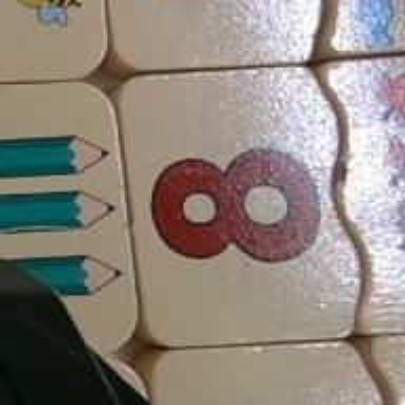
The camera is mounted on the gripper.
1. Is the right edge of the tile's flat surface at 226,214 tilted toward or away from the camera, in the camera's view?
away
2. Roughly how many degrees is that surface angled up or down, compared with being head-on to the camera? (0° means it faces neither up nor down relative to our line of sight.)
6 degrees up
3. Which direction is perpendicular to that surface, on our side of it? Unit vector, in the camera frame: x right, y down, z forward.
x=0.45, y=-0.10, z=-0.89
